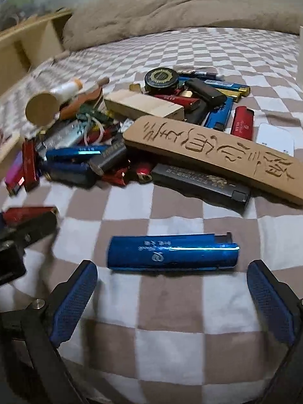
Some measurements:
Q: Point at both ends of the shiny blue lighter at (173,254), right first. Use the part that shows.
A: (239,252) and (107,253)
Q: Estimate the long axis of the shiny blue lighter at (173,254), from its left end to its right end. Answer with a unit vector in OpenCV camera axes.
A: (0.96, -0.05, -0.27)
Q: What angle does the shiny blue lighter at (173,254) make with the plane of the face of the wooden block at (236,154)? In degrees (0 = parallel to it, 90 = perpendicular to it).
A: 5°
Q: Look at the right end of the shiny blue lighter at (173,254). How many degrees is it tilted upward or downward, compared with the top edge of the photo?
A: 0°
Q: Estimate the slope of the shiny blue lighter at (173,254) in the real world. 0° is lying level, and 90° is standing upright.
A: 1°
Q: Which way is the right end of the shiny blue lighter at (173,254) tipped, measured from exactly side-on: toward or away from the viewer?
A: Toward the viewer
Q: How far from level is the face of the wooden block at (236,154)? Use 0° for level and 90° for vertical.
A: 4°
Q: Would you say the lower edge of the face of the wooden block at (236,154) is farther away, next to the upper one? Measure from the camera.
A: Nope
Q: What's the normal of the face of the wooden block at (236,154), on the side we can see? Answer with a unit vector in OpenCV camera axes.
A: (-0.17, -0.54, -0.83)
